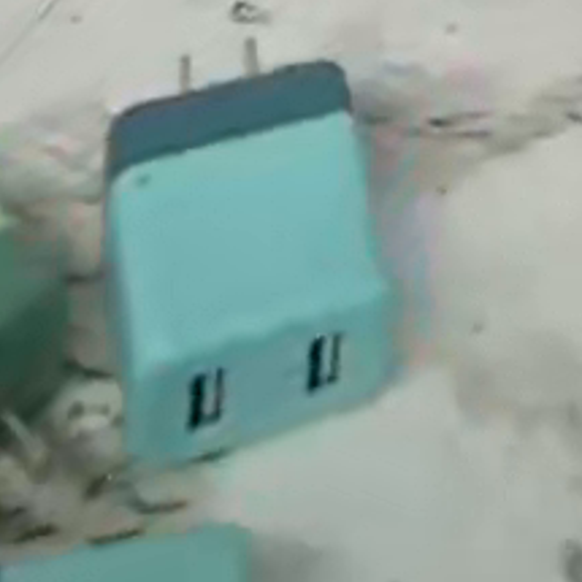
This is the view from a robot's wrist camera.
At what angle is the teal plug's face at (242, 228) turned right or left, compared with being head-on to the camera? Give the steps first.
Normal (right, down, forward): [-0.01, -0.57, -0.82]
Result: left by 2 deg
